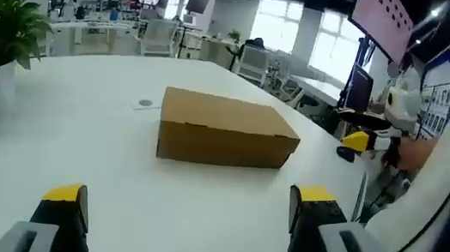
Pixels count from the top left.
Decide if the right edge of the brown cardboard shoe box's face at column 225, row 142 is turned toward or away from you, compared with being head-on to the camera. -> Away
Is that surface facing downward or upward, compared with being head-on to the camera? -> Down
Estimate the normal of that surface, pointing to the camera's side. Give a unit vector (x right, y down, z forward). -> [0.20, 0.57, -0.80]
